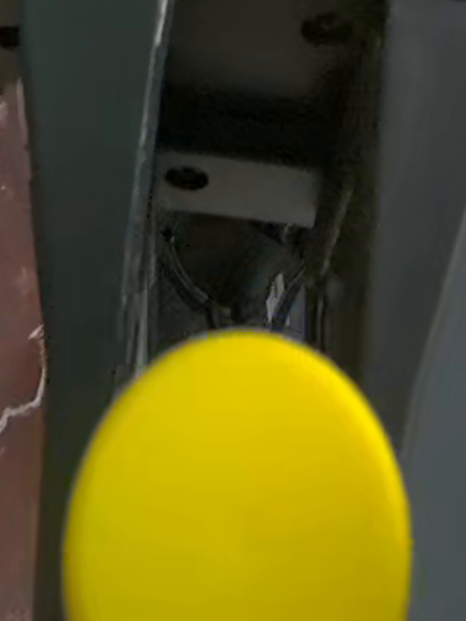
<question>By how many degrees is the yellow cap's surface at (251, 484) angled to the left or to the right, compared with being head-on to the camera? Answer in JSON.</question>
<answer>{"direction": "right", "degrees": 2}</answer>
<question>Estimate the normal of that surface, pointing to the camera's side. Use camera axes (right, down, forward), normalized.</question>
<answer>[0.02, -0.08, -1.00]</answer>
